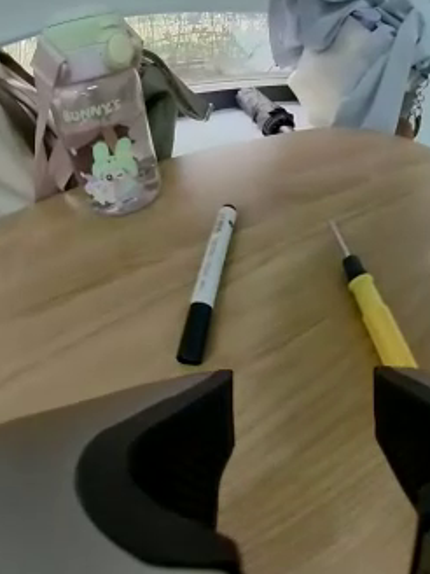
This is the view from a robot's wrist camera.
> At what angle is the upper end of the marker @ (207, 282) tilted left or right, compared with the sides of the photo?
15° right
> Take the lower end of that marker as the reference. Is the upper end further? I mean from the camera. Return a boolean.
true
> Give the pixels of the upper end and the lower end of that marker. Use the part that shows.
(230, 205) and (187, 364)
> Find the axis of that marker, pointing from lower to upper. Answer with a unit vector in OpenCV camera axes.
[0.20, -0.83, 0.52]
